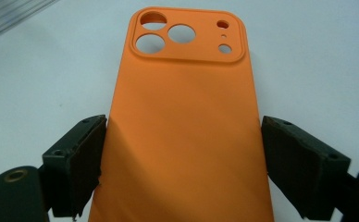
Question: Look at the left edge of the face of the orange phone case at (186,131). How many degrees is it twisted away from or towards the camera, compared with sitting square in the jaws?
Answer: 2 degrees away

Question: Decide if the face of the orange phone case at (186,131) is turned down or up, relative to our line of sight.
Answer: Up

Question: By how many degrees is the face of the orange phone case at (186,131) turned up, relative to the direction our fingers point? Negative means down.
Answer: 42

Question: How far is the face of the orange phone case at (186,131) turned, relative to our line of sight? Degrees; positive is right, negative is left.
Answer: 5

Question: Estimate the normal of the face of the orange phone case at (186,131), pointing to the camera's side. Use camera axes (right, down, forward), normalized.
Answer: (0.06, -0.41, -0.91)

